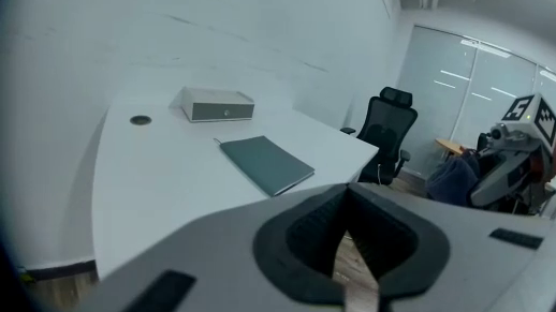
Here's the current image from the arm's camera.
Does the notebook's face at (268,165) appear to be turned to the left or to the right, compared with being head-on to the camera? Right
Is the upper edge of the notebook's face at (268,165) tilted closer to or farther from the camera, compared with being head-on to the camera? Farther
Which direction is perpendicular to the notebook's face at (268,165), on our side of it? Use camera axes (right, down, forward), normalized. [0.16, -0.84, -0.52]
